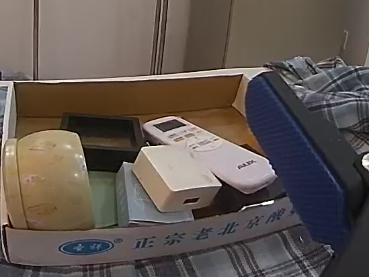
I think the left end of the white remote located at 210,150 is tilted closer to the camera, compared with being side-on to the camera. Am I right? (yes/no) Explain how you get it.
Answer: Ends: left 149,114; right 272,184
Axis, right to left (right, down, forward): x=-0.57, y=-0.36, z=0.74
Result: no
